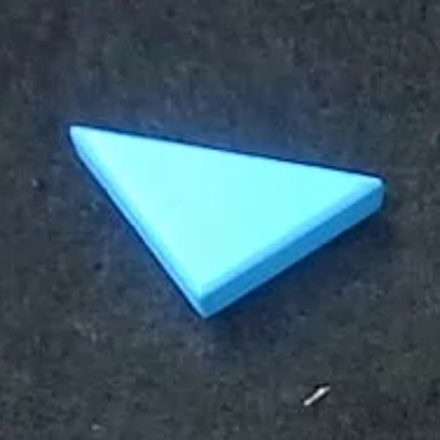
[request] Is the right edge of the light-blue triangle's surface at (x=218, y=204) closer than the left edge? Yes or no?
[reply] yes
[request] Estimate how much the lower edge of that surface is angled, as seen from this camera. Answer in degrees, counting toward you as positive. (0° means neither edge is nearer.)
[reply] 33
